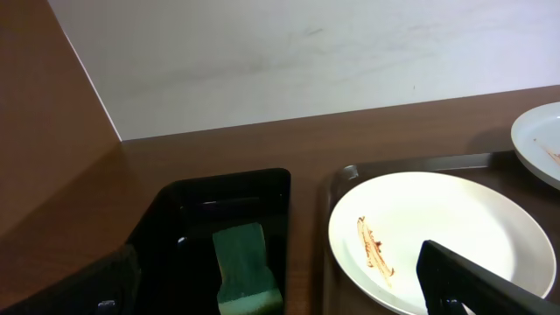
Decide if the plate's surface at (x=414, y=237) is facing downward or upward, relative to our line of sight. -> up
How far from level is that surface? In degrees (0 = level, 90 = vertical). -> 1°
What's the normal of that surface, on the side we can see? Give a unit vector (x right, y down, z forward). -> [-0.19, -0.84, -0.50]
